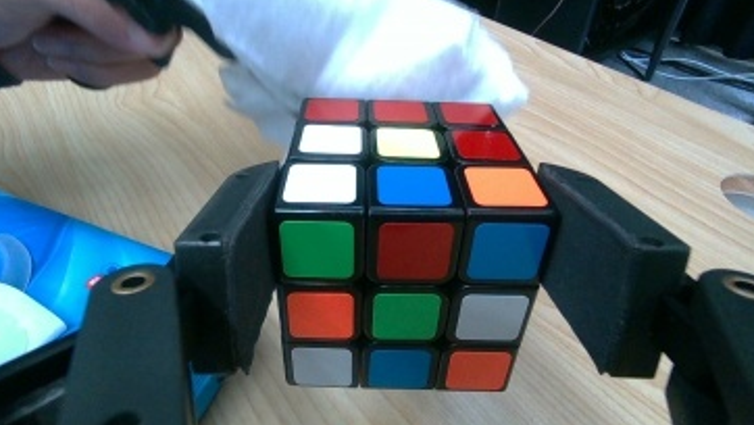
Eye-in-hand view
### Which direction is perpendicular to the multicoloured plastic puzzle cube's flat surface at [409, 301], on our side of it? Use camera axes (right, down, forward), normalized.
(0.03, 0.57, -0.82)

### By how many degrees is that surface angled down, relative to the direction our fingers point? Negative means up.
12

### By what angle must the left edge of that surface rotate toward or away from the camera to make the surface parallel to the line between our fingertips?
0°

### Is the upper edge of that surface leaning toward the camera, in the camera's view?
yes

